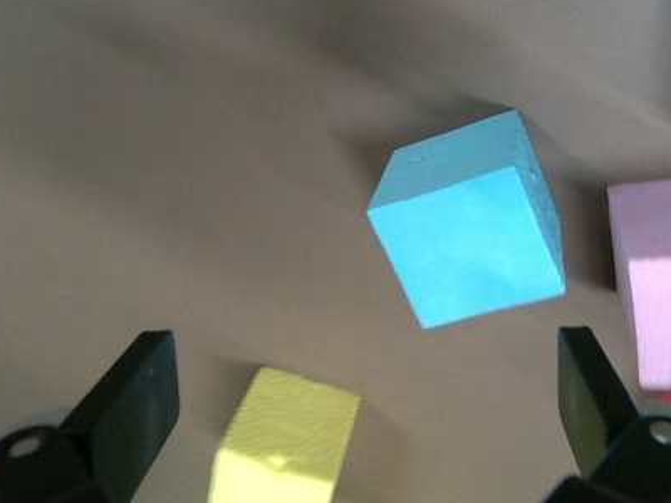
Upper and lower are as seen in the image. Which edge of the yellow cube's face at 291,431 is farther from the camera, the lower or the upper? upper
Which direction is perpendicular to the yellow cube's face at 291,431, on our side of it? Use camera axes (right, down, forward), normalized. (0.18, -0.78, -0.60)
